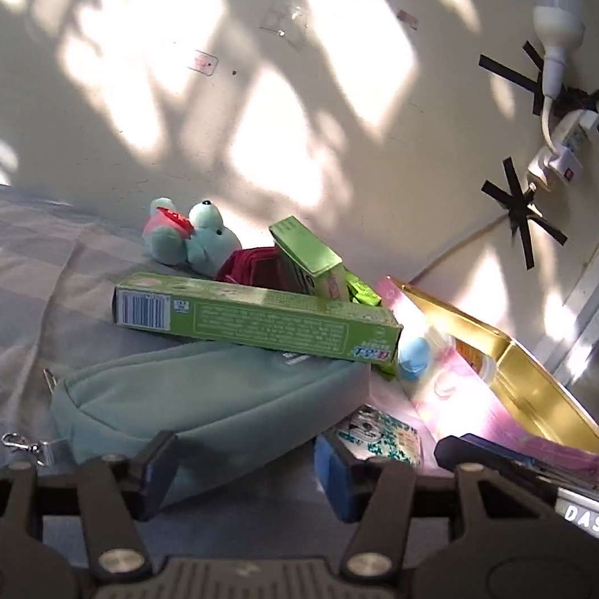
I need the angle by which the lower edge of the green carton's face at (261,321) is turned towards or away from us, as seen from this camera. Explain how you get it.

Normal (right, down, forward): x=0.00, y=0.22, z=-0.98
Result: 15 degrees away

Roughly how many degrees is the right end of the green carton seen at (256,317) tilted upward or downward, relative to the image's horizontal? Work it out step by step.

Ends: right (399,339); left (113,297)
Result: 8 degrees down

